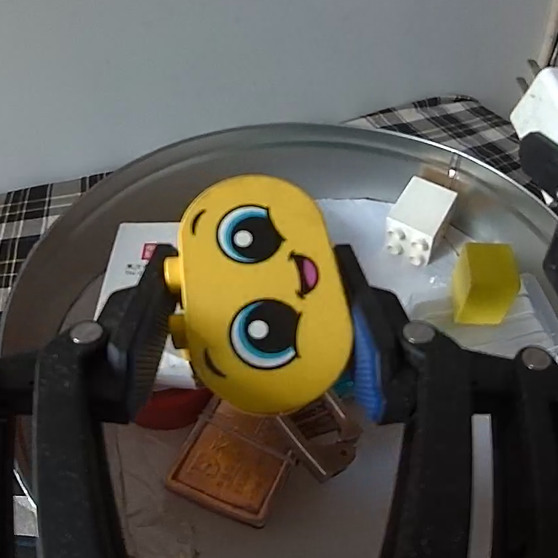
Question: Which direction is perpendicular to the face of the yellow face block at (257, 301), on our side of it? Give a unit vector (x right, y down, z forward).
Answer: [0.04, -0.36, -0.93]

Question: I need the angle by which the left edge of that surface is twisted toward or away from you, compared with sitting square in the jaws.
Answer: away by 2 degrees

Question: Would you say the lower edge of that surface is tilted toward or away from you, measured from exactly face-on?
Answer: toward

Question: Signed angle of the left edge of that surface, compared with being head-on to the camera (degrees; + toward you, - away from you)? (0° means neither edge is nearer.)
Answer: 0

